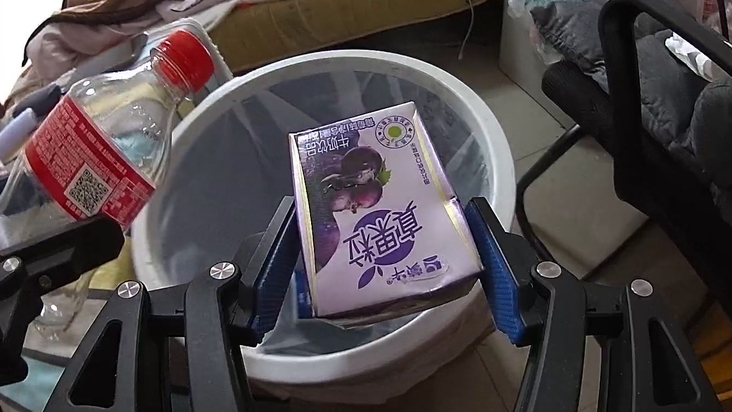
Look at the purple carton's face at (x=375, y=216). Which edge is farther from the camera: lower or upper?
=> upper
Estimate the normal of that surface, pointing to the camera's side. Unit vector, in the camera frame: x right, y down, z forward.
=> (-0.12, -0.43, -0.89)
